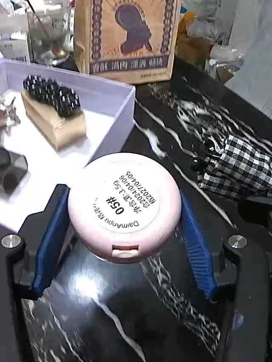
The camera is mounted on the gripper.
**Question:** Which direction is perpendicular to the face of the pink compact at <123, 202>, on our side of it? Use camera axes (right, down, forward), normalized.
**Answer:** (0.09, -0.48, -0.87)

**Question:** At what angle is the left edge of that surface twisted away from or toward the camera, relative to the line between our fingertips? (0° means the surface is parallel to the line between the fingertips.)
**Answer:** toward by 2 deg

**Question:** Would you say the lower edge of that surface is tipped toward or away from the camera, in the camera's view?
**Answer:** toward

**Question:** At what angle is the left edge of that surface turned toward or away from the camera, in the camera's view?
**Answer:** toward by 3 deg

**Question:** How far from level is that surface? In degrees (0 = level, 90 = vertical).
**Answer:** 8 deg

